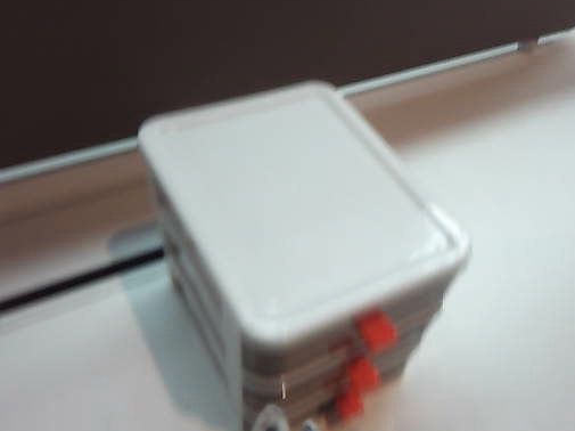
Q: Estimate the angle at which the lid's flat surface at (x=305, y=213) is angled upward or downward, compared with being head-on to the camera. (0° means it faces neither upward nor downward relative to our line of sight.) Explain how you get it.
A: Normal (right, down, forward): x=0.06, y=-0.66, z=-0.75
Result: 42° up.
